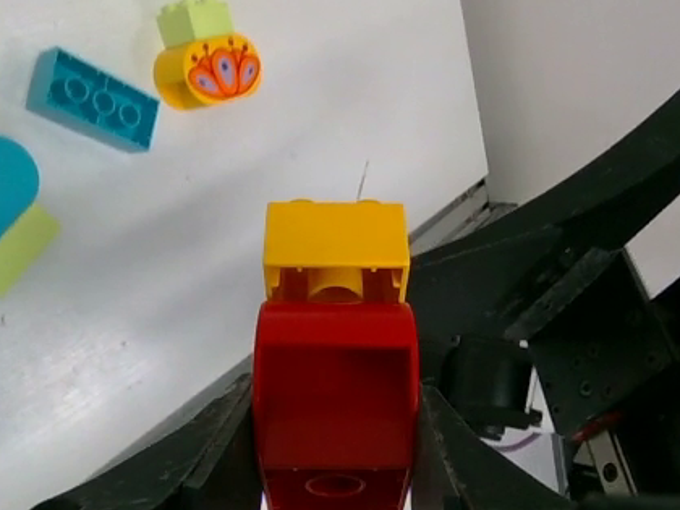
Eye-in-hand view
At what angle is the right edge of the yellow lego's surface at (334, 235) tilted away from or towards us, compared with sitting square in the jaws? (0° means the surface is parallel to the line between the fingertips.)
1° away from us
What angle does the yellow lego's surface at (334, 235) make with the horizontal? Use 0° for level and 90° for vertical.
61°
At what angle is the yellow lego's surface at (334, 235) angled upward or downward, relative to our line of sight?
39° upward
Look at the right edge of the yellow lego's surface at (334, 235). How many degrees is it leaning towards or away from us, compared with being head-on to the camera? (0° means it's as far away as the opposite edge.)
1° towards us
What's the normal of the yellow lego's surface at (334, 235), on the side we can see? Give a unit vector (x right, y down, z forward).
[-0.01, -0.61, -0.79]
